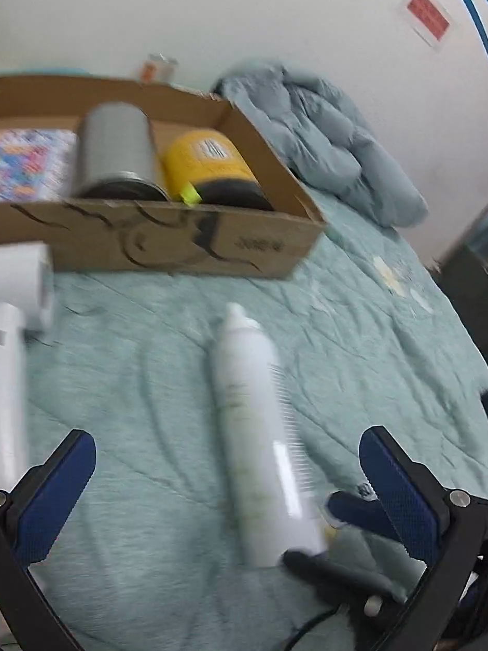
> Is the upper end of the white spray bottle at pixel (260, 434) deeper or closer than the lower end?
Deeper.
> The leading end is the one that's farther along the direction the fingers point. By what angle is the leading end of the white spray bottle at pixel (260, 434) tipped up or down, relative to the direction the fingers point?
Up by 41°.
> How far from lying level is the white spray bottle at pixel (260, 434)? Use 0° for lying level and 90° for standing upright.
1°.
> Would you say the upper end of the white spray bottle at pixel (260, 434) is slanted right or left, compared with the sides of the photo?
Left.
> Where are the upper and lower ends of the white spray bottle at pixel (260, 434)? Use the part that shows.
(229, 303) and (288, 563)
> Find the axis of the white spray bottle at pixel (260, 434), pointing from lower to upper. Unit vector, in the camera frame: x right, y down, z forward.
x=-0.21, y=-0.80, z=0.56
